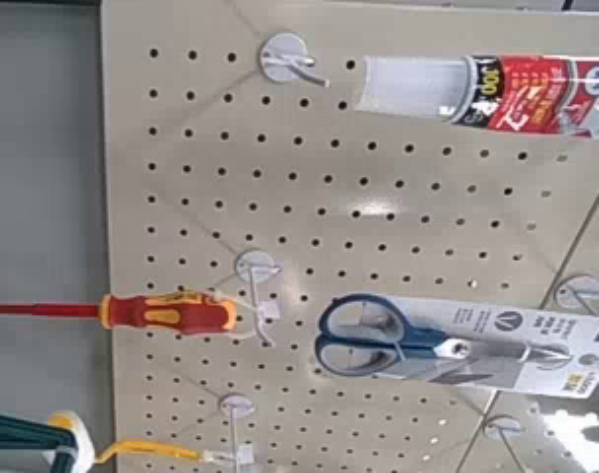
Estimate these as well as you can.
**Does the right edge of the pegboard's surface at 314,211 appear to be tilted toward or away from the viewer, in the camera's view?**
away

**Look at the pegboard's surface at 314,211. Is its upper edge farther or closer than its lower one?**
closer

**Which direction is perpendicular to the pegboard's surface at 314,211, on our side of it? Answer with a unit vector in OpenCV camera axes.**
x=0.16, y=0.43, z=-0.89

